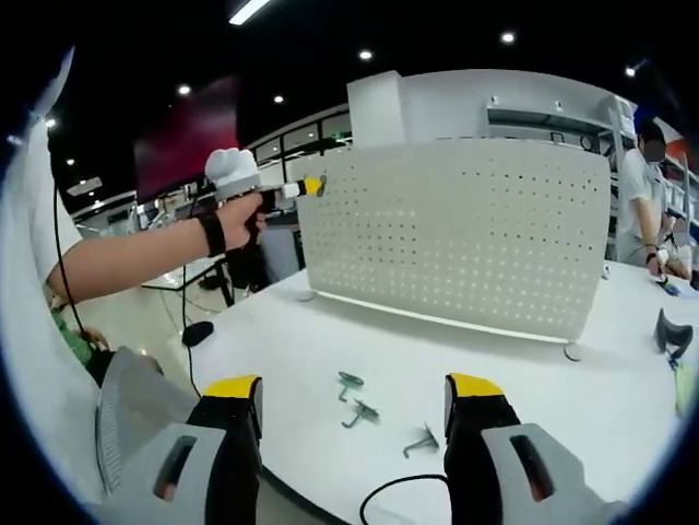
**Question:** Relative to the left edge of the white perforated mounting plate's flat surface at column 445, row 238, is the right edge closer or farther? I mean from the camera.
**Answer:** Closer

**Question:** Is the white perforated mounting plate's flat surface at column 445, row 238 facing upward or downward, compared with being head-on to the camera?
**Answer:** Down

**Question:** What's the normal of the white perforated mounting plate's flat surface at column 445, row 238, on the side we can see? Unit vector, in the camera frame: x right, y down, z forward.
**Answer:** [-0.57, 0.32, -0.76]

